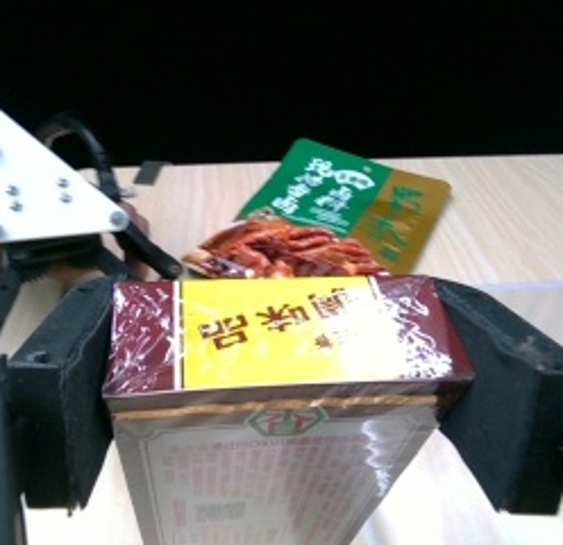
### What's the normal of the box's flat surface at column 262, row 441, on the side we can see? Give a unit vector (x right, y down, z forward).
(0.16, 0.68, -0.71)

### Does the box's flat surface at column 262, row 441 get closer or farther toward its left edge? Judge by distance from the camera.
closer

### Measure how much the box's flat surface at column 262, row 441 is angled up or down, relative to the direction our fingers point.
down by 25 deg

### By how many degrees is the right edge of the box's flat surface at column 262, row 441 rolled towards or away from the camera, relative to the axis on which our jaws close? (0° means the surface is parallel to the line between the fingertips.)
away from the camera by 5 deg

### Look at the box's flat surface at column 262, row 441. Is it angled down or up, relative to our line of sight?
down

